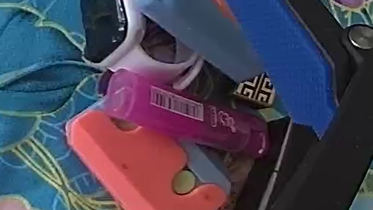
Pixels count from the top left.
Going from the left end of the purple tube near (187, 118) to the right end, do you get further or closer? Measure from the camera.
Further
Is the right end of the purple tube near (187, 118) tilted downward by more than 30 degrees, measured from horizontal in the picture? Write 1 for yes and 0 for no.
0
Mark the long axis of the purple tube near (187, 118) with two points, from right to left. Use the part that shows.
(270, 142) and (104, 87)
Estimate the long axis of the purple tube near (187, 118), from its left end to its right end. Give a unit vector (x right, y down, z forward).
(0.74, 0.31, 0.60)
